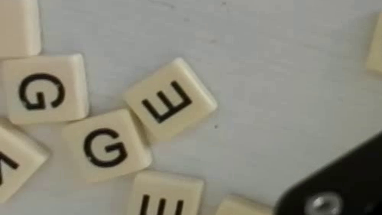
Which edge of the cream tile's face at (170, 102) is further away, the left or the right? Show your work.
Normal (right, down, forward): x=-0.34, y=0.31, z=-0.89
Result: the left edge
